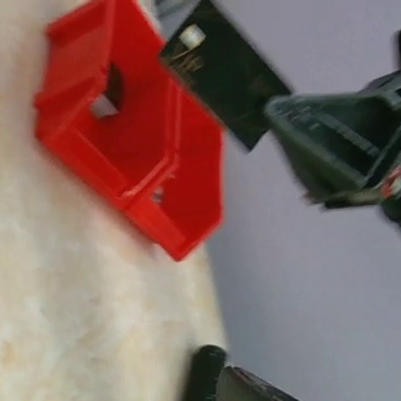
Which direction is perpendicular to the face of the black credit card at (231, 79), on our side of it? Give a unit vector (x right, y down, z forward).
x=0.44, y=0.02, z=-0.90
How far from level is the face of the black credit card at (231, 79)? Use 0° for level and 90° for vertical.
44 degrees
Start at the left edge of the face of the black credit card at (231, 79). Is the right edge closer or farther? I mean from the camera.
farther
